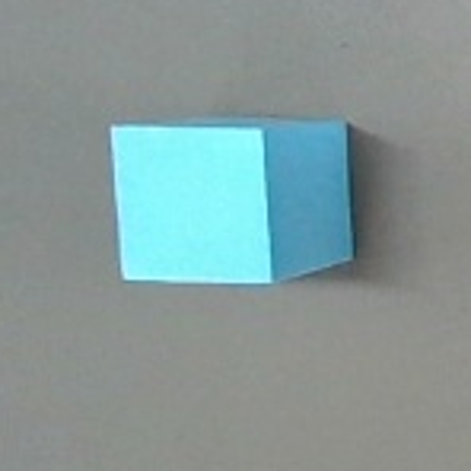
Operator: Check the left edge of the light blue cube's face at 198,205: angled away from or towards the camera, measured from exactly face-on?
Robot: away from the camera
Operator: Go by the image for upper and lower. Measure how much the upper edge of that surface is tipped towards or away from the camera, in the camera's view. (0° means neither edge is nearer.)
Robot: 7 degrees towards the camera
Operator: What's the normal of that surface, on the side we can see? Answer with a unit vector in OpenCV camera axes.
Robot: x=-0.52, y=0.13, z=-0.85
